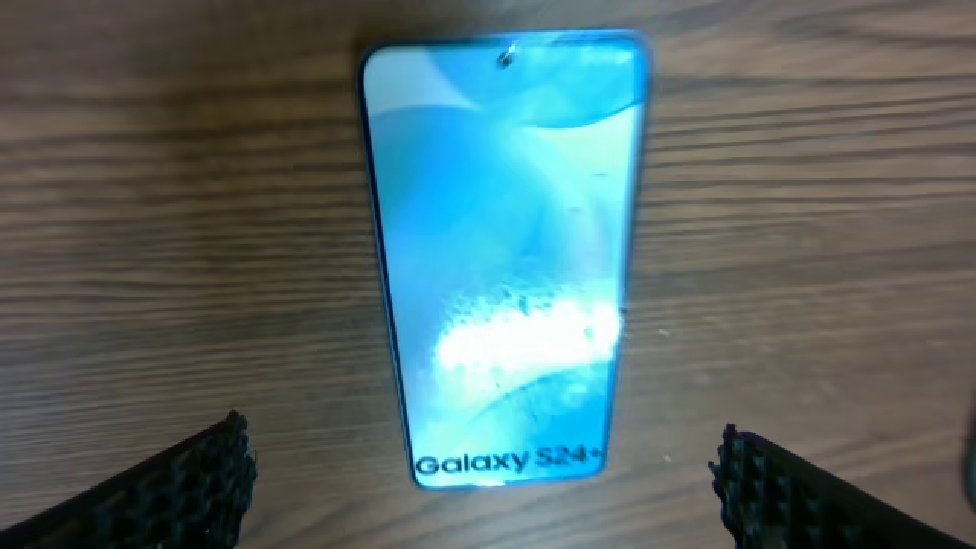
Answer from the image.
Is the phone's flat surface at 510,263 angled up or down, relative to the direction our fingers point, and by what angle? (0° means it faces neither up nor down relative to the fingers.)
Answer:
Down by 1 deg
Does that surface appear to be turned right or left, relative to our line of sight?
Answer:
Right
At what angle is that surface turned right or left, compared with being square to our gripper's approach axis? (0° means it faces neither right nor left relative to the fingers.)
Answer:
Right by 6 deg
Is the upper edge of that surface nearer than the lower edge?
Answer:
Yes
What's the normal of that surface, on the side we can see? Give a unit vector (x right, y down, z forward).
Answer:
(0.11, 0.45, -0.89)
